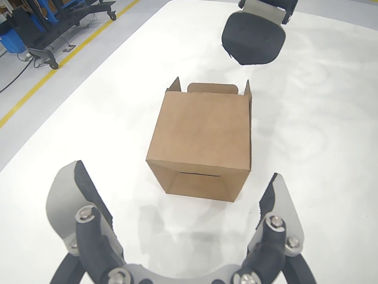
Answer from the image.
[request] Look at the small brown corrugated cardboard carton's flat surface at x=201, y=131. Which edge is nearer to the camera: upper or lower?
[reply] The lower edge.
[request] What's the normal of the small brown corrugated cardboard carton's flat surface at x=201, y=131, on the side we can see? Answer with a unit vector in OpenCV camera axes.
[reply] [-0.09, -0.55, -0.83]
